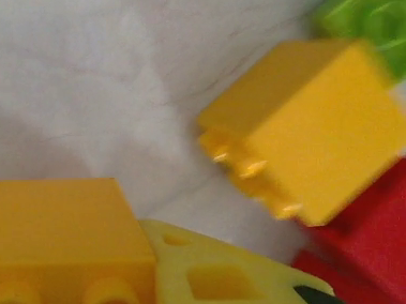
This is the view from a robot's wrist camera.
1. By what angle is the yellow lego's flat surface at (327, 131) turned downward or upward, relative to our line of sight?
Down by 12°.
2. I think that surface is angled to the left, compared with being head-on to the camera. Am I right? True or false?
False.
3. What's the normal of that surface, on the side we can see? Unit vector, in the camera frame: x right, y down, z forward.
[0.37, 0.22, -0.90]
